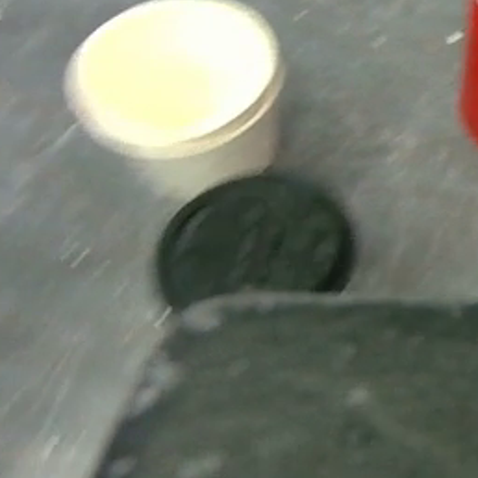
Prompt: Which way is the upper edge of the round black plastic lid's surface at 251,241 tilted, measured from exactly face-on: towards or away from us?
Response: Away.

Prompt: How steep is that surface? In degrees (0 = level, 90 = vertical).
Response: 6°.

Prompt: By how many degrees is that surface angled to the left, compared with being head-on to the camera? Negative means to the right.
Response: 14

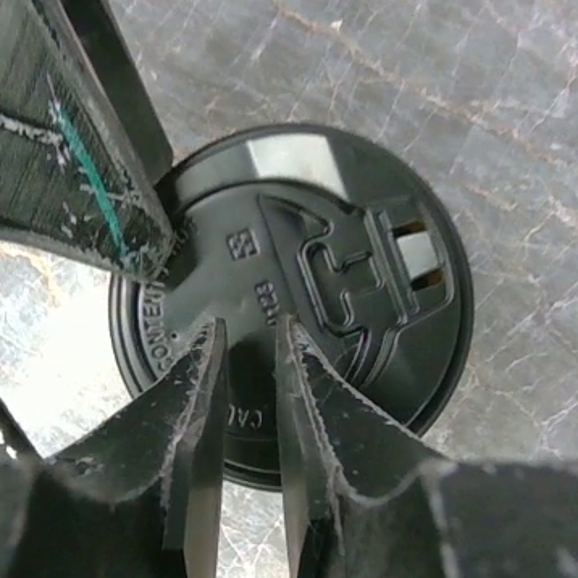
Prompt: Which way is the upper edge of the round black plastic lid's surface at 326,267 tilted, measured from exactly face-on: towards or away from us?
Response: Away.

